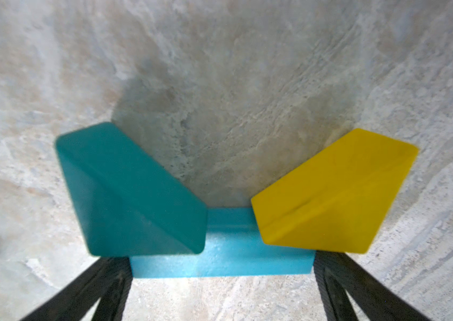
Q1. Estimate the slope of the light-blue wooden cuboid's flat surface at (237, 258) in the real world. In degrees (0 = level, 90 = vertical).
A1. 7°

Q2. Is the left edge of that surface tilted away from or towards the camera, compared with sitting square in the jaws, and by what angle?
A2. Towards the camera by 3°

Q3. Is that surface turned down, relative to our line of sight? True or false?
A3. True

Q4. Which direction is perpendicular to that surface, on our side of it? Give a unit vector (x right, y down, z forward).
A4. (0.07, 0.44, -0.89)

